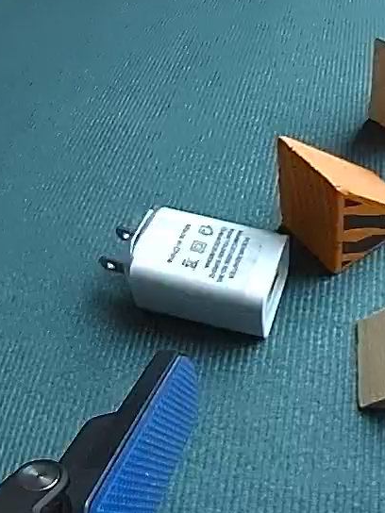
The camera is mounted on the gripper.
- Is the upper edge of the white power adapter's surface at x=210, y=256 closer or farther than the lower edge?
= farther
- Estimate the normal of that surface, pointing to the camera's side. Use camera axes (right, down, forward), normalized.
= [-0.11, -0.59, -0.80]
